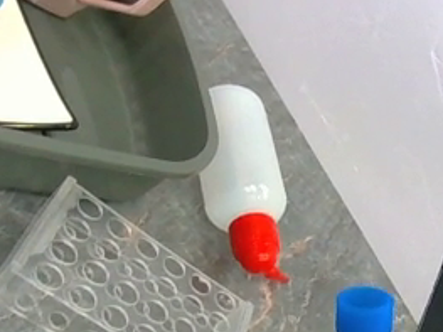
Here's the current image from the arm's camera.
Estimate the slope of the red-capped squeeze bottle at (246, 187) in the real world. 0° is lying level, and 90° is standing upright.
11 degrees.

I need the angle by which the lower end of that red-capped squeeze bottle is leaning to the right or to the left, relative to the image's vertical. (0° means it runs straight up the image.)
Right by 5 degrees.

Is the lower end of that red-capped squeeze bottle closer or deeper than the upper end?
Closer.

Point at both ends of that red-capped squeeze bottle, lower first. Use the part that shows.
(254, 284) and (237, 85)

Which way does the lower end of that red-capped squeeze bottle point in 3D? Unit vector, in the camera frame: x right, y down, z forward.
(0.04, 0.86, -0.51)

